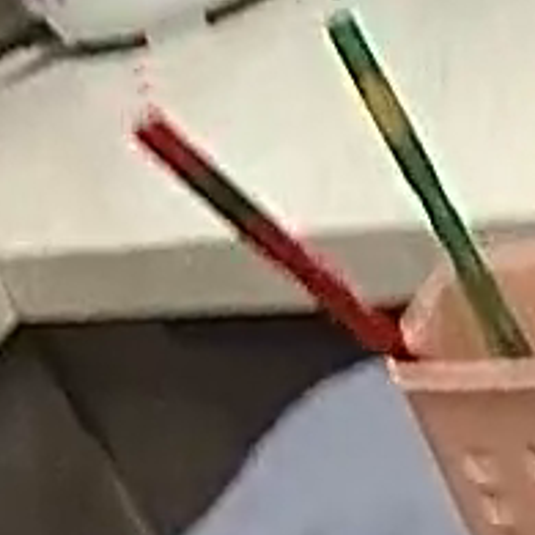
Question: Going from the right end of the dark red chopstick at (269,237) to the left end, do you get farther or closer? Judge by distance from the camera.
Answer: Closer

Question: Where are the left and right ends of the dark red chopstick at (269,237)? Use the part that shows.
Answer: (138,116) and (403,356)

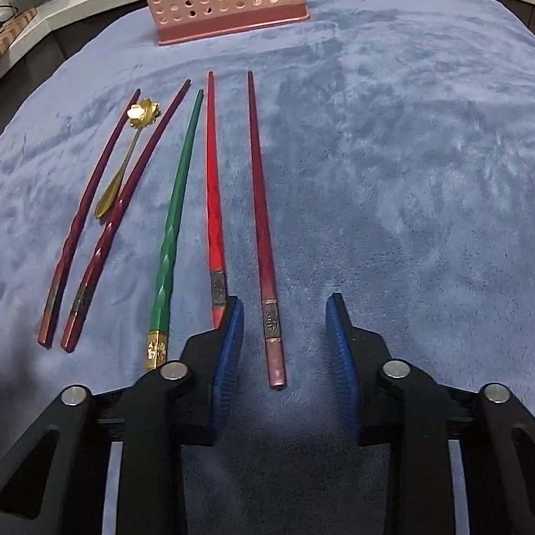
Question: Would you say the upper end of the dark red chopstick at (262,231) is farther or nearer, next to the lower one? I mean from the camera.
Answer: Farther

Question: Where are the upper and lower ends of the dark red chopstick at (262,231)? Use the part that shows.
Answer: (250,71) and (279,390)

